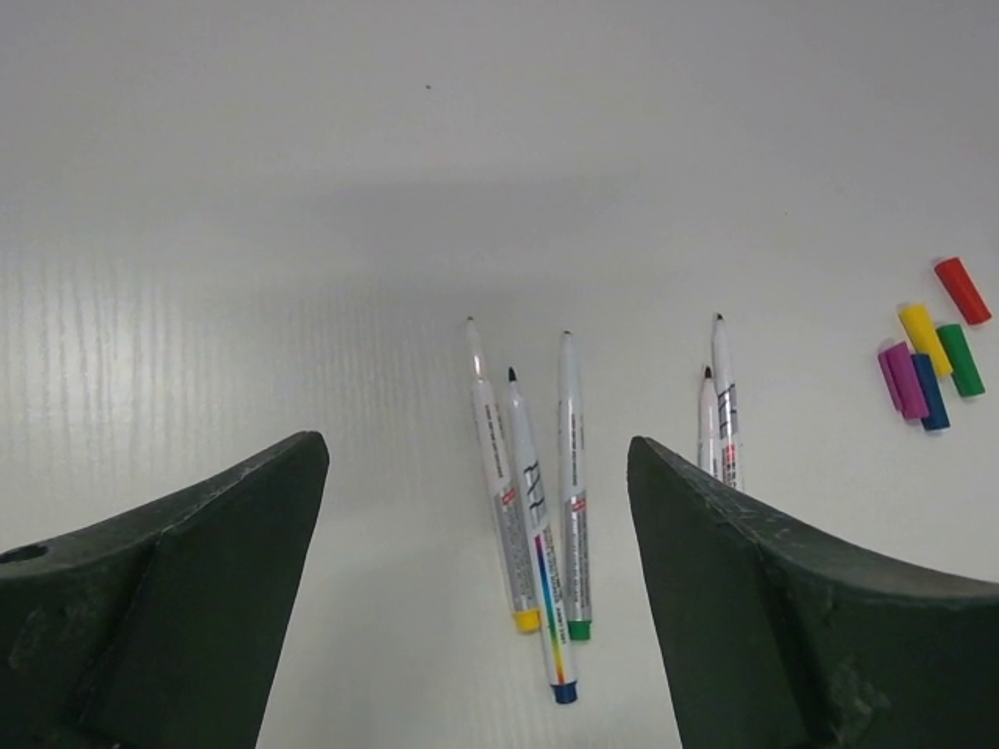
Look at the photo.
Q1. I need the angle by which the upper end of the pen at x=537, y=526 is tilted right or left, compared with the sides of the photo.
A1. Left by 9°

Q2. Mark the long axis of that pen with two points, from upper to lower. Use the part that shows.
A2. x=511, y=368 and x=567, y=703

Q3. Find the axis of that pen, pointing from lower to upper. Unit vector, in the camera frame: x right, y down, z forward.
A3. (-0.15, -0.96, 0.24)

